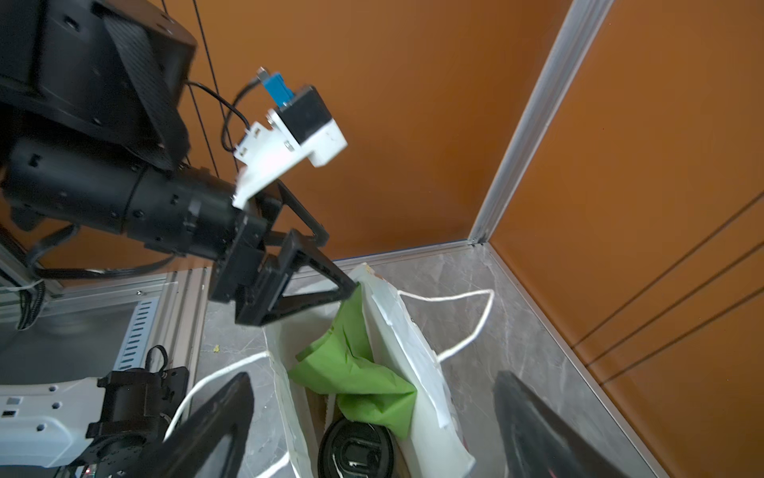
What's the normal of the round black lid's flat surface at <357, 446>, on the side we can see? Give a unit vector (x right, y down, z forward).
(-0.01, -0.55, -0.84)

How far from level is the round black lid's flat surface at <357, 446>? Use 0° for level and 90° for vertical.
15°.

